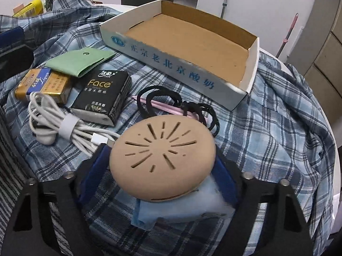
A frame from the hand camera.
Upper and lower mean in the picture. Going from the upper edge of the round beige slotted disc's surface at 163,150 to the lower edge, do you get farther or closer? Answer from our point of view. Closer
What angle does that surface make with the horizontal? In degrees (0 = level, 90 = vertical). 19°
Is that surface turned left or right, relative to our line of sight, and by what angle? 6° left
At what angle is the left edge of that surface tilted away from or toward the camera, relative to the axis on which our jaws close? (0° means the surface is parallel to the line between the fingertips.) 8° away from the camera
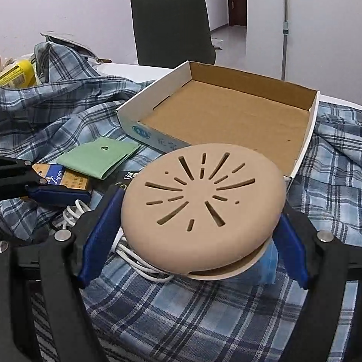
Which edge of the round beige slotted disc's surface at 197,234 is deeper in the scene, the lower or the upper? The upper edge
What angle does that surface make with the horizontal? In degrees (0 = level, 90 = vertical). 12°
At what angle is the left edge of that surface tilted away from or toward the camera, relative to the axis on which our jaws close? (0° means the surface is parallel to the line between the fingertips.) 13° away from the camera
